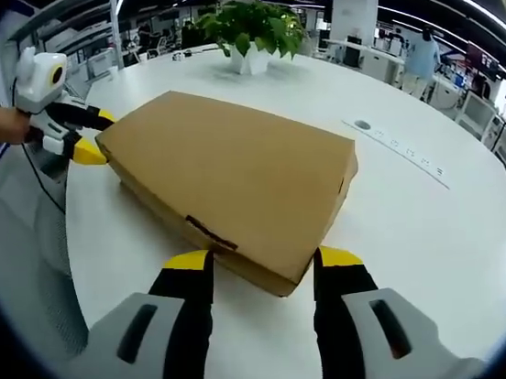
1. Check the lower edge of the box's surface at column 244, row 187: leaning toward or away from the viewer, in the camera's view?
toward
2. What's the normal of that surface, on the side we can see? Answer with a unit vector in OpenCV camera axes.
[-0.05, -0.64, -0.77]
